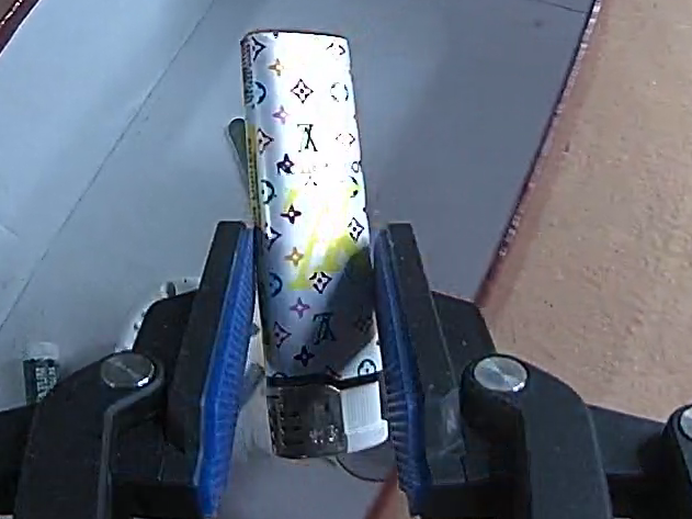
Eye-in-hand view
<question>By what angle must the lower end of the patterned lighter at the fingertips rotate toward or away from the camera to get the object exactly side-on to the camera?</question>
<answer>turn it 10 degrees away from the camera</answer>
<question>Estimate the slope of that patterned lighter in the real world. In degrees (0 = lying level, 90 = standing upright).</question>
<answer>11 degrees</answer>
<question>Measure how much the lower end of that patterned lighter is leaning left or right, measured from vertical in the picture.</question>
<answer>5 degrees right</answer>
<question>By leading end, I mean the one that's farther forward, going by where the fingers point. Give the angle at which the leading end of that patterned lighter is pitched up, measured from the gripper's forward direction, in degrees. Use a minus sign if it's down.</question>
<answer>51</answer>
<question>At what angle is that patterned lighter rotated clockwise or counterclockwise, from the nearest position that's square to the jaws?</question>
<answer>7 degrees counterclockwise</answer>
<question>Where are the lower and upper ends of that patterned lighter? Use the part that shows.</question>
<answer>(x=334, y=455) and (x=293, y=28)</answer>
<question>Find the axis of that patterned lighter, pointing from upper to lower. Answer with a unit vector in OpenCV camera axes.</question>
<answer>[0.10, 0.99, -0.13]</answer>
